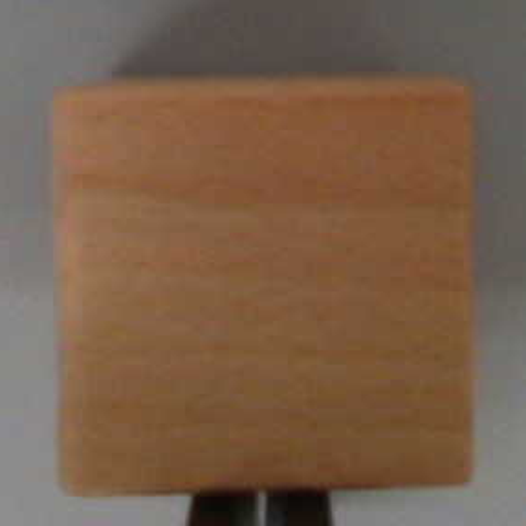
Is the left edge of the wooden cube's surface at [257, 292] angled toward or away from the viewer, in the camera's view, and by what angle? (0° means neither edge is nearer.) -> 1° away
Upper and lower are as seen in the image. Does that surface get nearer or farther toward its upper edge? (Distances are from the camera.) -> Nearer
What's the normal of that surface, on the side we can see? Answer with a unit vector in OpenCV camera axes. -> (-0.01, 0.21, -0.98)
